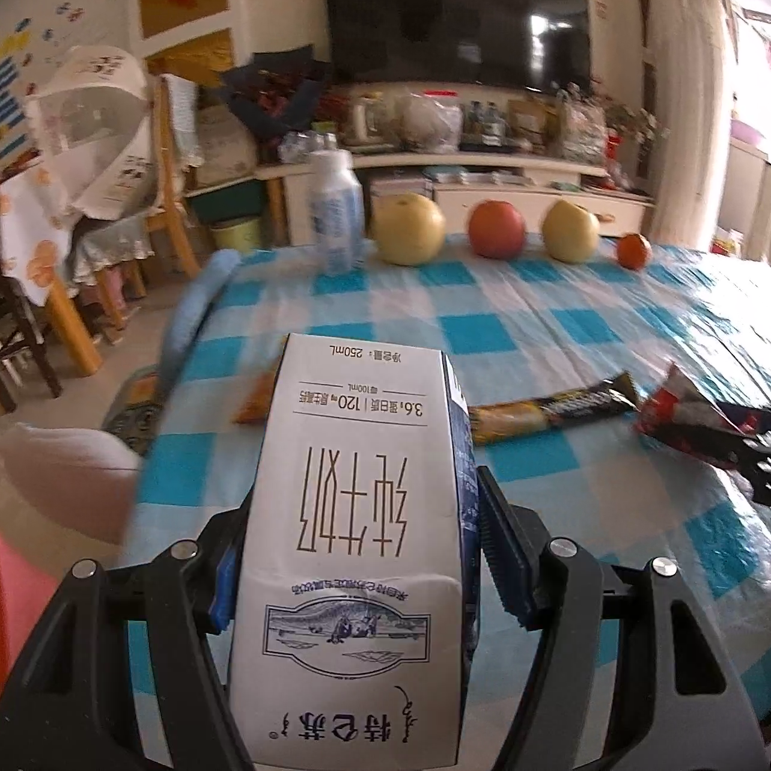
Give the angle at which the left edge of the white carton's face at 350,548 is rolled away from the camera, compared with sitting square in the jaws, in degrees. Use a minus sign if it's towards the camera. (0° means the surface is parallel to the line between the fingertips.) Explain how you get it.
Normal (right, down, forward): x=0.12, y=-0.58, z=-0.81
Line between the fingertips: x=1.00, y=0.01, z=0.05
Result: -5
